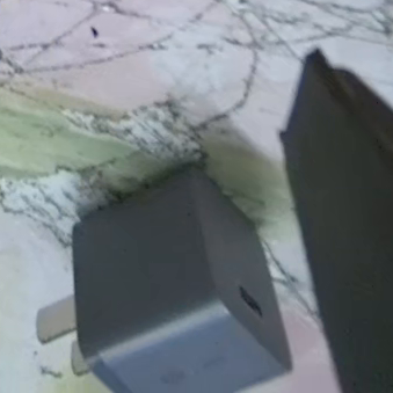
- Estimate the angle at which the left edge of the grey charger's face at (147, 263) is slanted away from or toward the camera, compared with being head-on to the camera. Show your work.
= Normal (right, down, forward): [-0.43, -0.29, -0.85]
Result: away by 29 degrees
